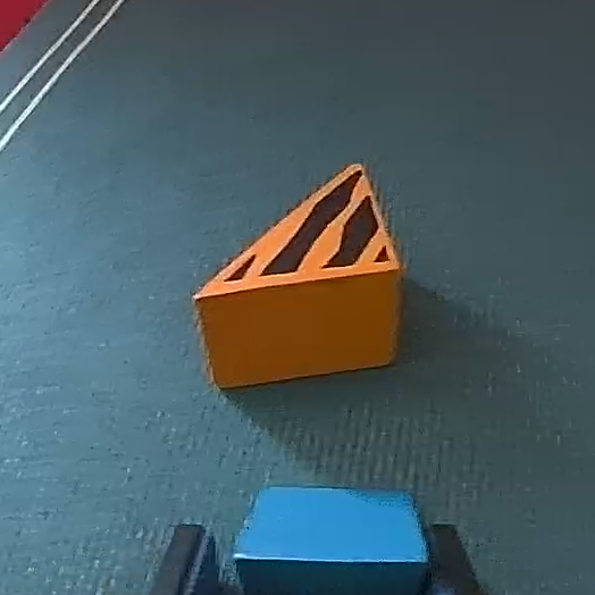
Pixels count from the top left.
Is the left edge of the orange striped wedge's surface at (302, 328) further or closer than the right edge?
Closer
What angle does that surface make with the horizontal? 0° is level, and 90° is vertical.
87°
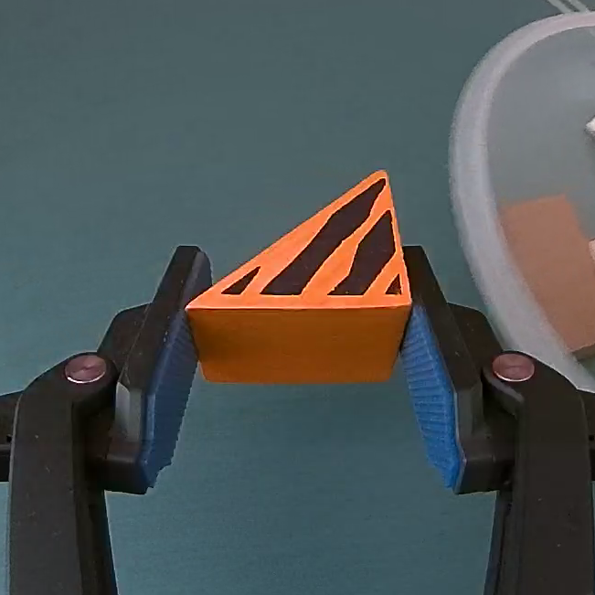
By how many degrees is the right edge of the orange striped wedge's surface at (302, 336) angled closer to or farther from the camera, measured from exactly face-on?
2° farther from the camera
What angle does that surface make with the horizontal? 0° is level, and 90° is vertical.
74°
